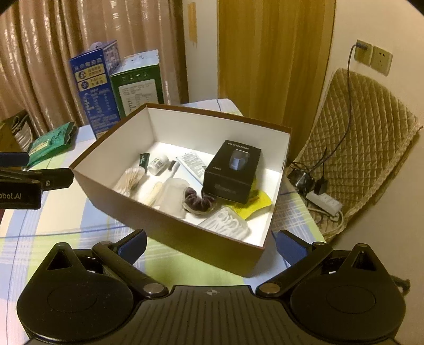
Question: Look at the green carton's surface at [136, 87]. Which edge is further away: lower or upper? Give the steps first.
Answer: Normal (right, down, forward): [0.24, 0.68, -0.69]
Result: the lower edge

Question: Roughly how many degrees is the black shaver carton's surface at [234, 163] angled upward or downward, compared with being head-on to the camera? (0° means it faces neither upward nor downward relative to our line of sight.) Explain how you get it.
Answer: Normal (right, down, forward): [0.10, -0.79, -0.61]
Result: 56° upward

